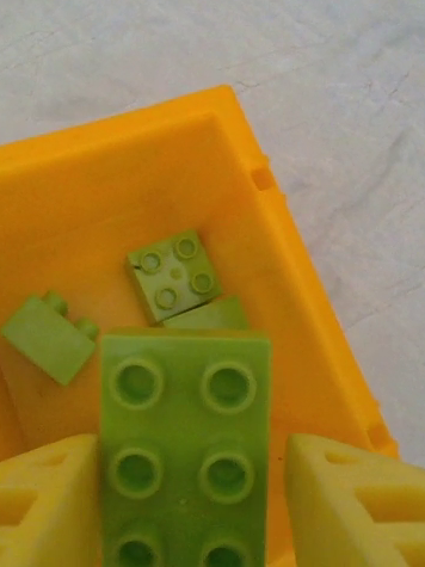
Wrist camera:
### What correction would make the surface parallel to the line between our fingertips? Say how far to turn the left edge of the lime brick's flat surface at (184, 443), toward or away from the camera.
Turn it away from the camera by 1 degree

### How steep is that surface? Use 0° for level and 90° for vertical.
14 degrees

